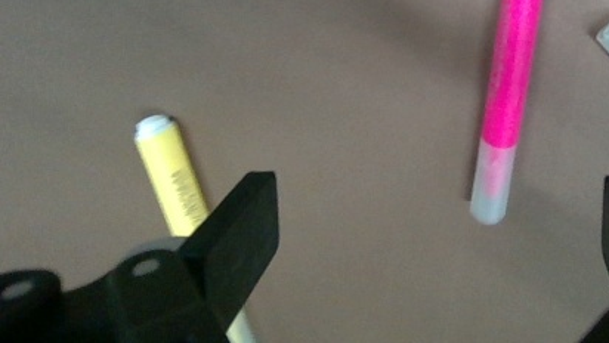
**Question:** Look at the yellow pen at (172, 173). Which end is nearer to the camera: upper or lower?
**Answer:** The upper end

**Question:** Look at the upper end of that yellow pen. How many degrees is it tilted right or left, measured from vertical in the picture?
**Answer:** 22° left

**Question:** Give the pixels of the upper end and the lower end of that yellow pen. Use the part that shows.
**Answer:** (149, 116) and (195, 232)

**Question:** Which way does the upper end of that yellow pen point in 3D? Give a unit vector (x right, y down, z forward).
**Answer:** [-0.34, -0.87, -0.34]

